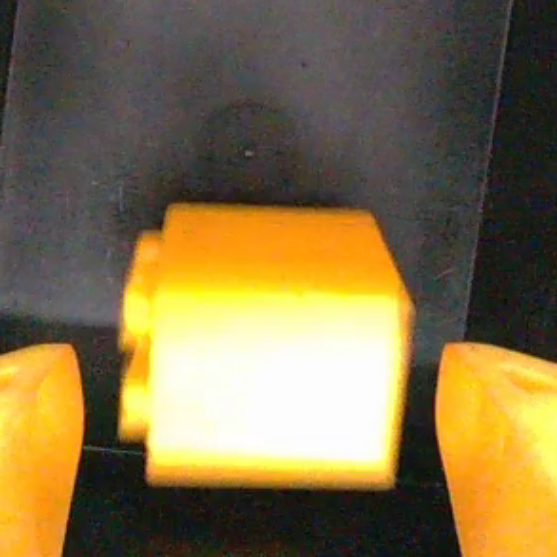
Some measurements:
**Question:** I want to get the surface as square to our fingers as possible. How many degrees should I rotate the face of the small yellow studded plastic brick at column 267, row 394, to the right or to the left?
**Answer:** Turn it 2° to the left

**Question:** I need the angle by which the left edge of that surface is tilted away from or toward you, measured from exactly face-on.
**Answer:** 3° toward me

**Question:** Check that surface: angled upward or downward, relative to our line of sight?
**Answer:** Downward

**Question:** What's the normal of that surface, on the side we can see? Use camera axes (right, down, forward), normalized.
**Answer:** x=0.06, y=0.22, z=-0.97

